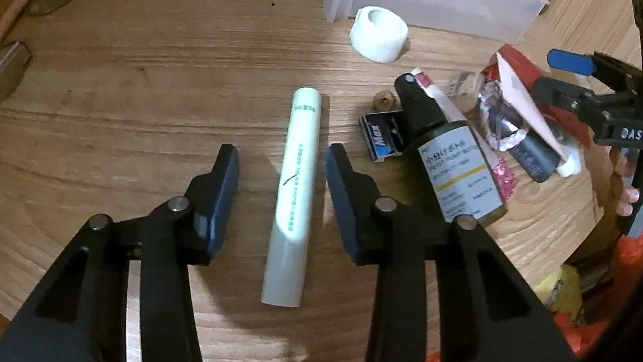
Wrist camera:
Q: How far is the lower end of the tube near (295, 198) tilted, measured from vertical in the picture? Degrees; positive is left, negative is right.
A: 7
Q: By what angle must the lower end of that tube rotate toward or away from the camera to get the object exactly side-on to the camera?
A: turn it away from the camera by 18 degrees
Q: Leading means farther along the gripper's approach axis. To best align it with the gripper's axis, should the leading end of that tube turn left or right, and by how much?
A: turn it left by 9 degrees
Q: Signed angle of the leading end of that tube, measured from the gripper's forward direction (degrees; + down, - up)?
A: -35
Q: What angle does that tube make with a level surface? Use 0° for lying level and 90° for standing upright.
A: 2 degrees
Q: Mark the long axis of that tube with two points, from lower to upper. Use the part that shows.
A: (280, 306) and (307, 87)
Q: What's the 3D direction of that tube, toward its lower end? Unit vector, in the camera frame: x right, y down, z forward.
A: [-0.06, 0.94, -0.33]
